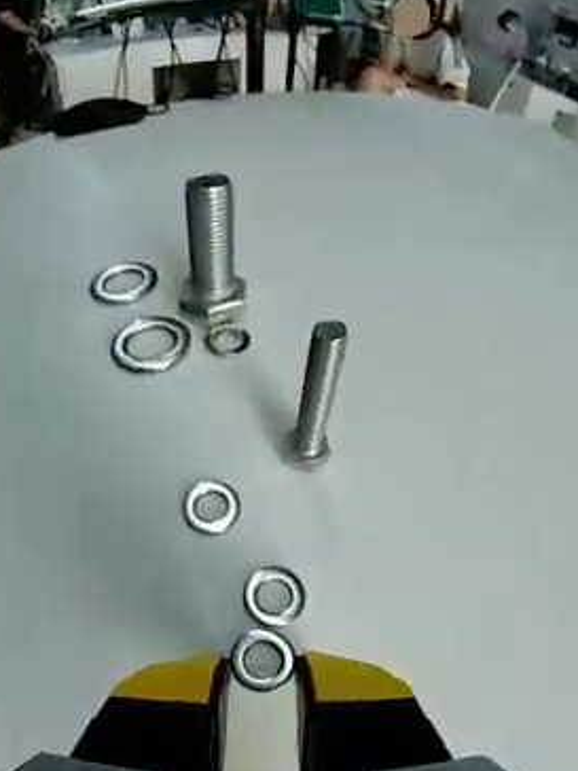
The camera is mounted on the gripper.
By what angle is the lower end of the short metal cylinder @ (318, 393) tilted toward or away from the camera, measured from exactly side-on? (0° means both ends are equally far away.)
away by 51 degrees

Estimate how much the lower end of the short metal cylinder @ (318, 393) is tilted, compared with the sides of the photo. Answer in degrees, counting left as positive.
11

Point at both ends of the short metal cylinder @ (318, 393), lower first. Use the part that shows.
(304, 465) and (331, 320)

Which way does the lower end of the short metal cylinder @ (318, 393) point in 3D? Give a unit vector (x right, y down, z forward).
(-0.07, 0.65, 0.76)

